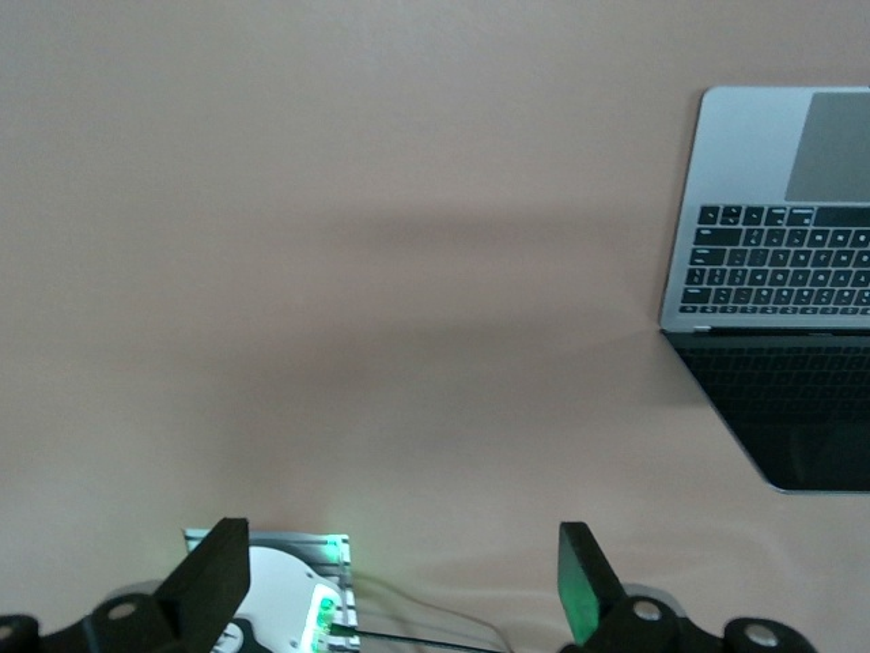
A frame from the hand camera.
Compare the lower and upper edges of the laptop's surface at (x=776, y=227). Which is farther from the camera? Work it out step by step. Normal (right, down, forward): [-0.01, 0.42, -0.91]
Result: lower
